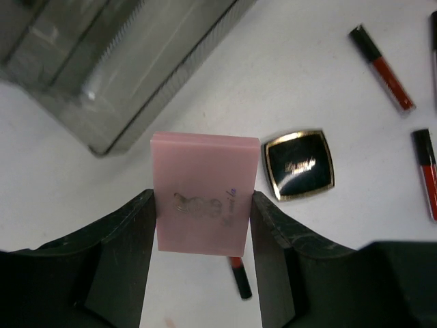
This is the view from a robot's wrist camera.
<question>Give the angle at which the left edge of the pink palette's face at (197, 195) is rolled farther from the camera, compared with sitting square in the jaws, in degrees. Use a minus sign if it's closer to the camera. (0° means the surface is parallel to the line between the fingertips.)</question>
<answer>1</answer>
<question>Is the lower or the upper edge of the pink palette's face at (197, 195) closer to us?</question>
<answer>The upper edge</answer>
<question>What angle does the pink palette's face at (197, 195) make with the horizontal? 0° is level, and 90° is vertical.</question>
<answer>23°</answer>
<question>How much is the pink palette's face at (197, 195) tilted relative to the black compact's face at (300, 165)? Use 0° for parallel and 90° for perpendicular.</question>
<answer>22°</answer>
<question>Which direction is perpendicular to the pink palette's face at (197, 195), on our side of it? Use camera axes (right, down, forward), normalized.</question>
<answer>(-0.02, 0.44, -0.90)</answer>
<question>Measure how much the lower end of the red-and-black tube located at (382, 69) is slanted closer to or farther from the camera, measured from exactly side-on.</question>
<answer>10° farther from the camera</answer>
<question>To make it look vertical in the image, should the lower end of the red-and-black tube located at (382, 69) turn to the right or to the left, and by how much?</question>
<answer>Turn it 34° to the left</answer>
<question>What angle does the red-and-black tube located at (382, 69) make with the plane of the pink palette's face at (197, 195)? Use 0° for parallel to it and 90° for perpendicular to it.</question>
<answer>14°</answer>
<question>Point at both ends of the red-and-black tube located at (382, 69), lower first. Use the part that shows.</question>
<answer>(410, 110) and (354, 28)</answer>
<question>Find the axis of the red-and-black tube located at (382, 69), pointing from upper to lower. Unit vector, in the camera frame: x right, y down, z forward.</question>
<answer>(0.61, 0.78, 0.10)</answer>
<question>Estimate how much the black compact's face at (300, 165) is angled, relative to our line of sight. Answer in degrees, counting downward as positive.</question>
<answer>5</answer>
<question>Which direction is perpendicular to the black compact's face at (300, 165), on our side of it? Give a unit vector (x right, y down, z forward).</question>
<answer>(0.00, 0.08, -1.00)</answer>
